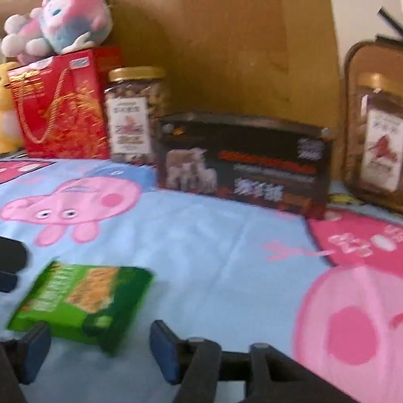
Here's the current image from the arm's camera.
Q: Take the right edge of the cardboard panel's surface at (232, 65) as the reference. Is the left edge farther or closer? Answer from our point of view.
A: Farther
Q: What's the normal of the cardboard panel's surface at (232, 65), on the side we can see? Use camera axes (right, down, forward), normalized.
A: (-0.31, 0.40, -0.86)
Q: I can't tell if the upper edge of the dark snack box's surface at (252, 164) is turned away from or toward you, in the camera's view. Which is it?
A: Toward me
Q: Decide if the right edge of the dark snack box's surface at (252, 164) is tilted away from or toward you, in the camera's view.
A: Toward me
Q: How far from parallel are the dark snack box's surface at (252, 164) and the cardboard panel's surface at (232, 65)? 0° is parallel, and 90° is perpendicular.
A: 5 degrees
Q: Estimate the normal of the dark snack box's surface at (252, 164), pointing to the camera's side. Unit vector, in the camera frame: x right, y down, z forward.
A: (-0.34, 0.33, -0.88)
